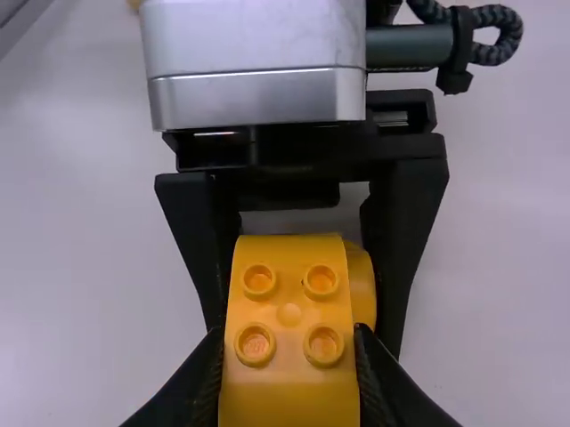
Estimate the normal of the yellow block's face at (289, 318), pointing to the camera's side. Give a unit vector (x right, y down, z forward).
x=-0.02, y=-0.53, z=-0.85

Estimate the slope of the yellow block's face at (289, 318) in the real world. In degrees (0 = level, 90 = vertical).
5°.

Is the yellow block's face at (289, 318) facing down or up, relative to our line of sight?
Up.

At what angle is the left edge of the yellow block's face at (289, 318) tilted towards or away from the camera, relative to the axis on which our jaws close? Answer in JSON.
{"direction": "none", "degrees": 0}

